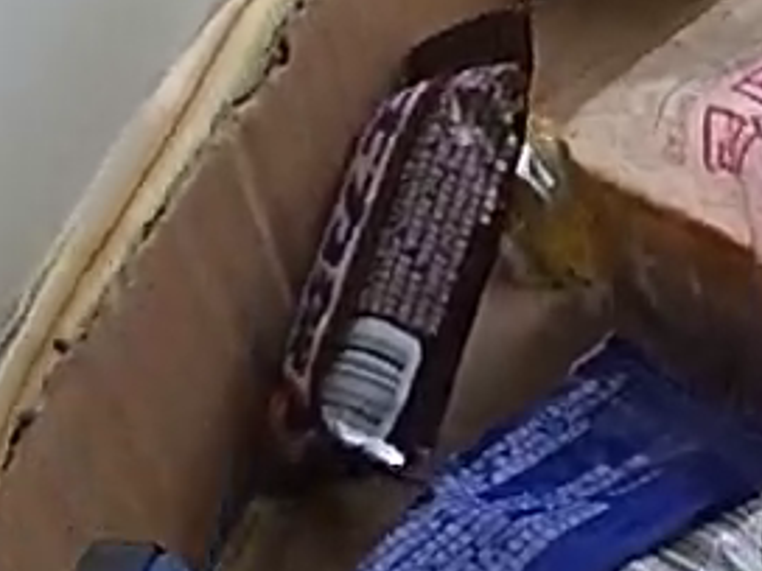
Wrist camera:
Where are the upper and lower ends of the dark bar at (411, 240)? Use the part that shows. (498, 0) and (327, 481)
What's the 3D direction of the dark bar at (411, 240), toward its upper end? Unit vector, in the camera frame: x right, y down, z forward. (0.32, -0.89, 0.31)
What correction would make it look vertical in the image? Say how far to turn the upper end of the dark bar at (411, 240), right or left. turn it 20 degrees left
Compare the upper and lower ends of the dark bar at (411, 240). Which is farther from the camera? the upper end
